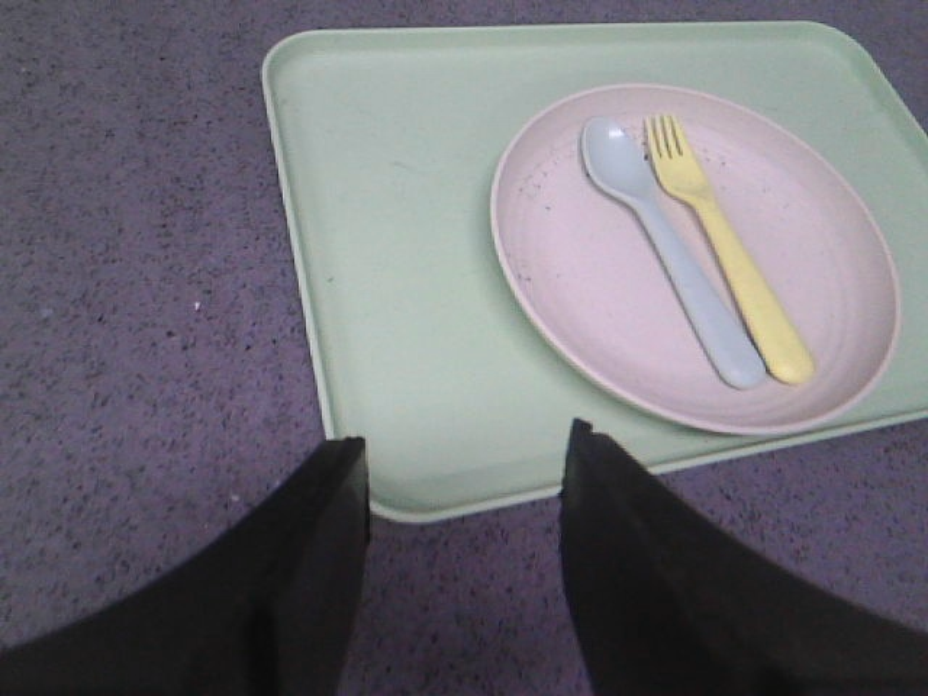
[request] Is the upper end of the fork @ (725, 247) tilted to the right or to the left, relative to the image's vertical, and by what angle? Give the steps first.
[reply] Ends: upper (651, 117); lower (804, 382)
Result: to the left by 30°
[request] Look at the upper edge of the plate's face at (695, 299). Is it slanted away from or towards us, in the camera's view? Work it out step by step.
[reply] Normal (right, down, forward): x=0.08, y=-0.44, z=-0.90
Result: away from us
